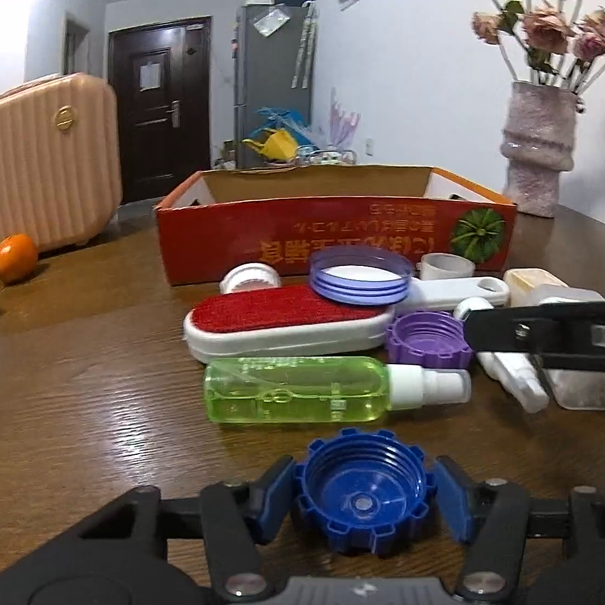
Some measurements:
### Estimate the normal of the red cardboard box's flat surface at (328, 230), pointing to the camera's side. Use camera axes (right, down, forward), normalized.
x=0.09, y=0.50, z=-0.86

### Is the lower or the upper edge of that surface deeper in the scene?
Lower

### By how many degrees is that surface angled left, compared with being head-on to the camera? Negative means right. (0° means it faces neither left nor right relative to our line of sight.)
-8

